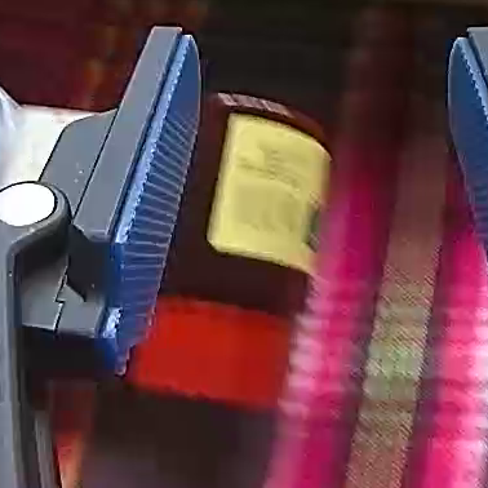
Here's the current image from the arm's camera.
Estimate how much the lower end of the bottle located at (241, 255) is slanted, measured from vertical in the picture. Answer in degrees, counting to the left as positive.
14

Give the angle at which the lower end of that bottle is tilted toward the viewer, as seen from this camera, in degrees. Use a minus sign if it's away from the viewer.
6

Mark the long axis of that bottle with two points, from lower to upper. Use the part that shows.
(204, 405) and (278, 103)

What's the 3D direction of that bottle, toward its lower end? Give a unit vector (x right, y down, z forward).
[-0.23, 0.97, -0.12]

